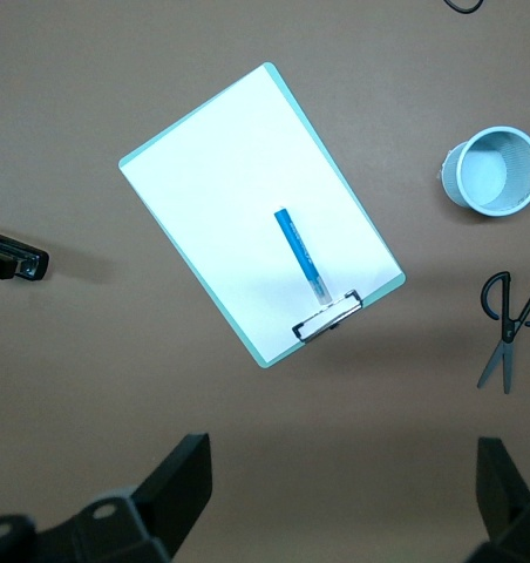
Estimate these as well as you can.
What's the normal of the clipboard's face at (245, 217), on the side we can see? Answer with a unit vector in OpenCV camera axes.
[-0.21, 0.17, -0.96]

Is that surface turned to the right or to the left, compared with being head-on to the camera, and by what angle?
to the left by 14 deg

